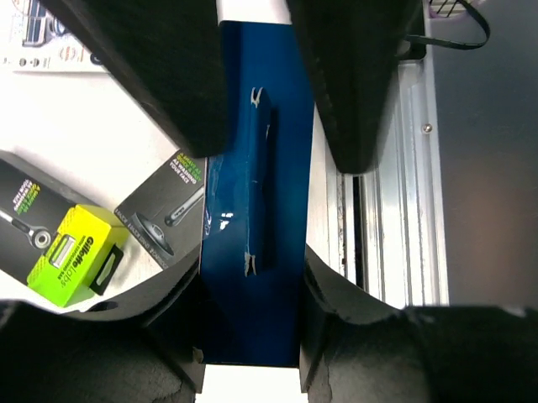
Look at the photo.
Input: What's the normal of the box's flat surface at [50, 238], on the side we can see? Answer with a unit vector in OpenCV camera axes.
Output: x=-0.02, y=-0.09, z=-1.00
